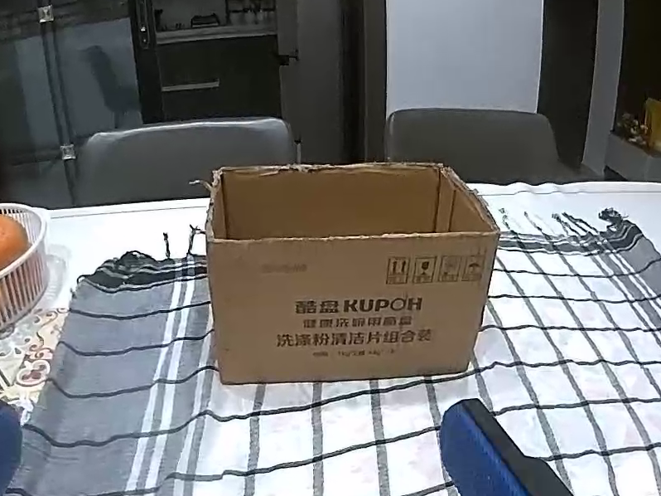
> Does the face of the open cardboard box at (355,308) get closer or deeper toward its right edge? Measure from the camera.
deeper
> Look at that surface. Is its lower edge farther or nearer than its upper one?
farther
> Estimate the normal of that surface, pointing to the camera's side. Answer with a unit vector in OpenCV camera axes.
x=0.10, y=0.52, z=-0.85
